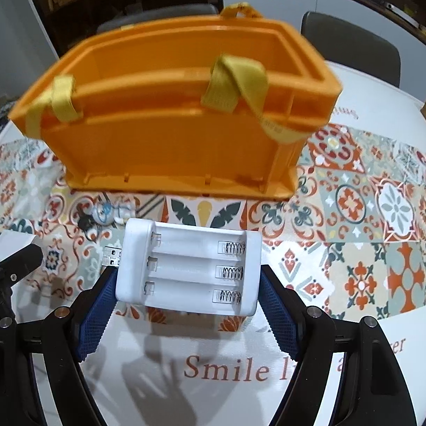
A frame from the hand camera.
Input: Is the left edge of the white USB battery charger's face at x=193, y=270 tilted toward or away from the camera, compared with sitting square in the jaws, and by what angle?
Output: toward the camera by 3 degrees
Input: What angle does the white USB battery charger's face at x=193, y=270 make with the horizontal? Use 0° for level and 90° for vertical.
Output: 14 degrees
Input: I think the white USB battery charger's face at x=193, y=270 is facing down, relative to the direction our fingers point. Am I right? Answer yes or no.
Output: no
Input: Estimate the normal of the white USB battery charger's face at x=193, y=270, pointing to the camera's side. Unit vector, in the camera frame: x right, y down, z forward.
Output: [0.17, -0.29, -0.94]
